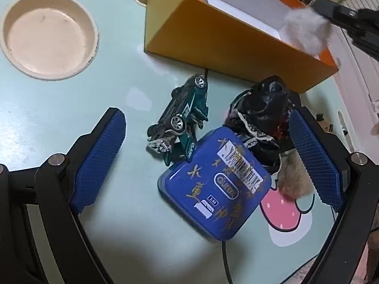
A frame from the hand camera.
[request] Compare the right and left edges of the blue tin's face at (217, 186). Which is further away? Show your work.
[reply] Normal (right, down, forward): [0.49, -0.20, -0.85]
Result: right
